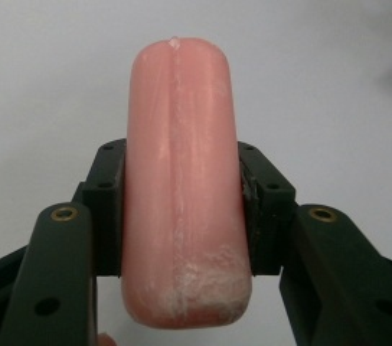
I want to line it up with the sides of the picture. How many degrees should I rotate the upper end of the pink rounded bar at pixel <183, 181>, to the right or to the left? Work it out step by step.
Ends: upper <184, 38>; lower <182, 328>
Result: 0 deg
